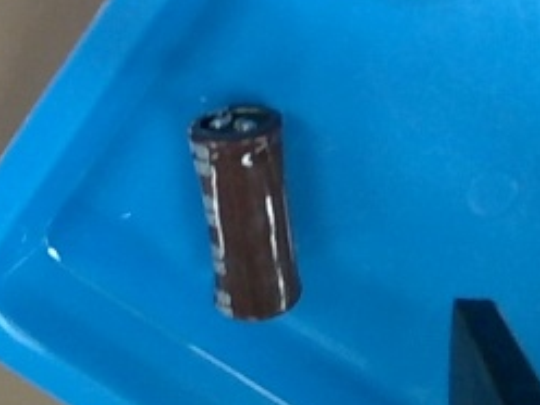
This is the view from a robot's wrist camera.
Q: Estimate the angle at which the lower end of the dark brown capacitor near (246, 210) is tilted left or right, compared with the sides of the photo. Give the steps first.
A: Ends: lower (262, 319); upper (230, 106)
Result: 9 degrees right
